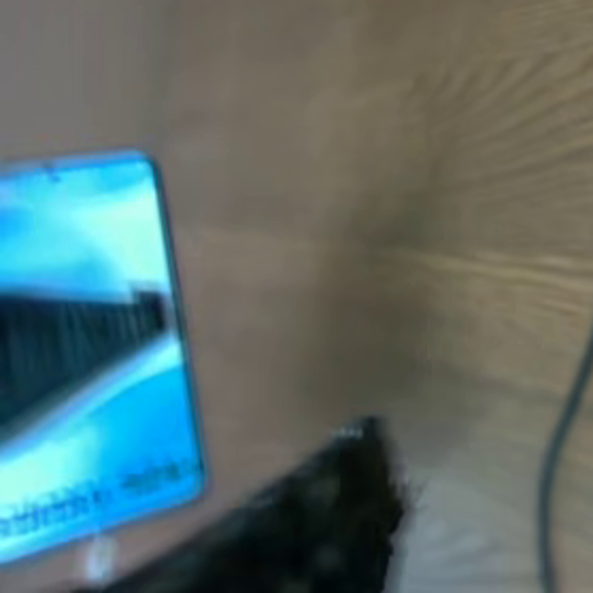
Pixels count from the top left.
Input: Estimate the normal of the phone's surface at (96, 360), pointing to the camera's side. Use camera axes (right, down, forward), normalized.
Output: [-0.10, -0.23, -0.97]
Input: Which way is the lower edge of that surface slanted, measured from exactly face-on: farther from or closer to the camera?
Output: closer
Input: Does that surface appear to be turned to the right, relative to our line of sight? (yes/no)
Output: no
